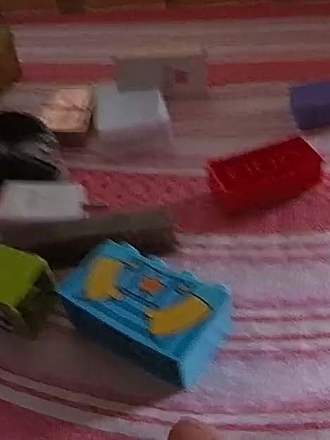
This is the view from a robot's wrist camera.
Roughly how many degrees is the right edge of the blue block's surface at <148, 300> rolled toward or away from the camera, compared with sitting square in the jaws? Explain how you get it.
Normal (right, down, forward): [-0.10, -0.69, -0.72]
Line between the fingertips: [1.00, 0.01, -0.02]
Result: toward by 6°

